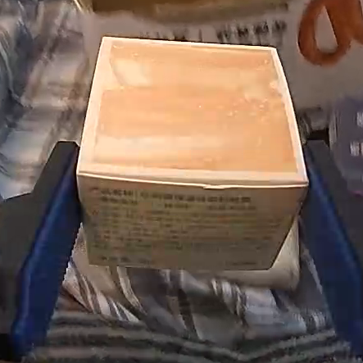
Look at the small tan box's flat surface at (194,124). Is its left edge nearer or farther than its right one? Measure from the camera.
nearer
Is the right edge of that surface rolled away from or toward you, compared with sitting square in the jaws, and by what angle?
away by 5 degrees
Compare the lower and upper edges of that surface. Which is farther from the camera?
upper
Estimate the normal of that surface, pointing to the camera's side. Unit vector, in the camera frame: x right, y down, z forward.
[0.09, -0.58, -0.81]
